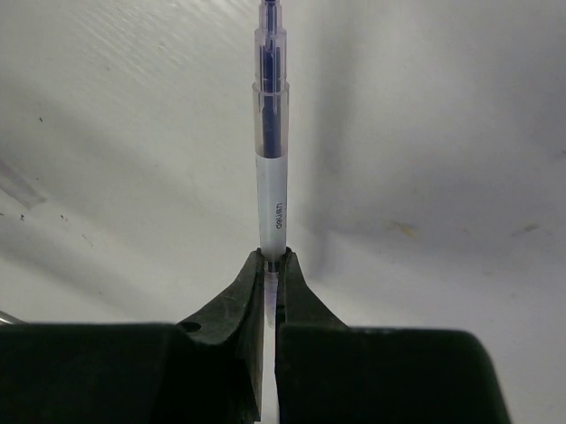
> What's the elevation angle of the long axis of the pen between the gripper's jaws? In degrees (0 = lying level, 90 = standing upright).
0 degrees
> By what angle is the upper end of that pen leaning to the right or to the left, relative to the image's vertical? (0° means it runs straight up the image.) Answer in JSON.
{"direction": "left", "degrees": 1}
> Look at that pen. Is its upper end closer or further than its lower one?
Closer
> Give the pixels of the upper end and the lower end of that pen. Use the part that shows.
(269,0) and (273,271)
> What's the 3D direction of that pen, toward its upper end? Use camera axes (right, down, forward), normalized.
[0.01, -0.74, -0.67]
